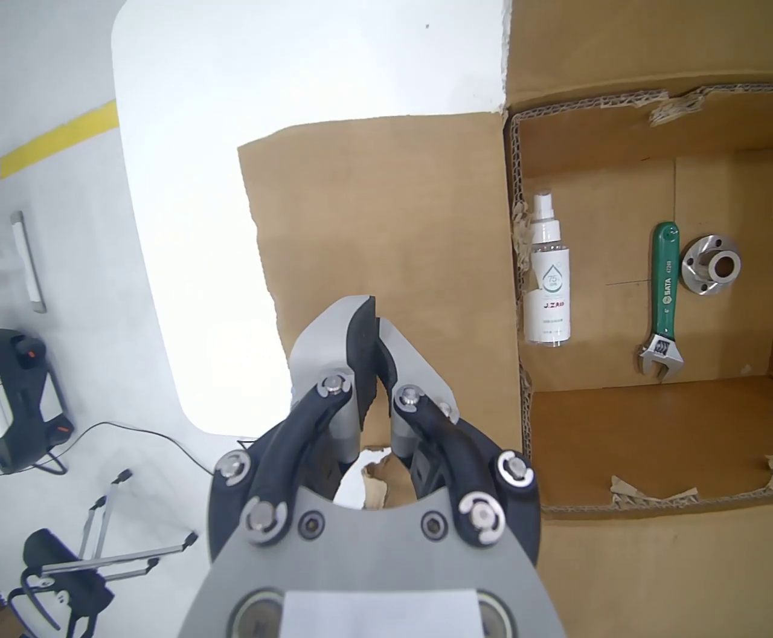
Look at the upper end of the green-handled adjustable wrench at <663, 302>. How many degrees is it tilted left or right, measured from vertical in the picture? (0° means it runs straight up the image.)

right by 1 deg

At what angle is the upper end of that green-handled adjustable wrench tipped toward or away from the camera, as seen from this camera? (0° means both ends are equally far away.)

toward by 12 deg

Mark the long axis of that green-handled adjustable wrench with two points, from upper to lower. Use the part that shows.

<663, 222> and <660, 380>

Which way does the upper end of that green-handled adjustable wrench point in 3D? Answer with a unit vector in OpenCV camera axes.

(-0.16, -0.97, -0.19)

